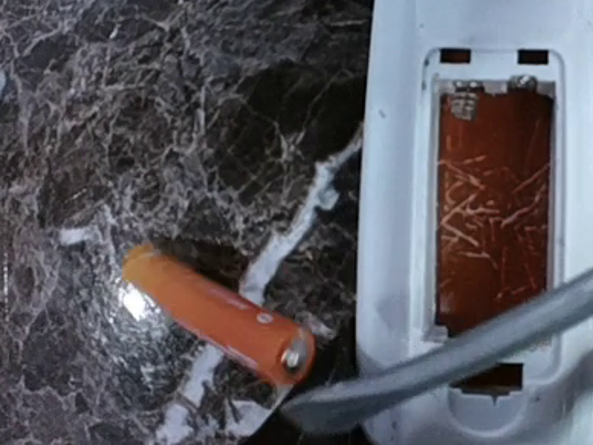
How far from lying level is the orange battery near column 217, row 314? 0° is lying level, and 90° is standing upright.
30 degrees
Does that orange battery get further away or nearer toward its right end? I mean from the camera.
nearer
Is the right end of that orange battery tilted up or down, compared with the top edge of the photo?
down
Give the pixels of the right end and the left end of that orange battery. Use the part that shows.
column 310, row 366 and column 128, row 255
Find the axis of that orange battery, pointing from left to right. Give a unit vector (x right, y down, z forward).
[0.77, 0.30, -0.56]
